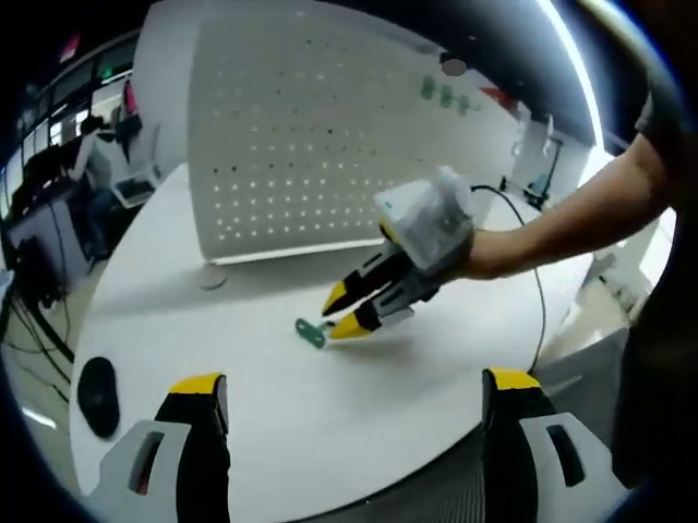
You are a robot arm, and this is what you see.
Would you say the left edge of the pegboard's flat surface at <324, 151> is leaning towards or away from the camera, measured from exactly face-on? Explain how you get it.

Normal (right, down, forward): [0.43, 0.59, -0.68]
Result: Towards the camera.

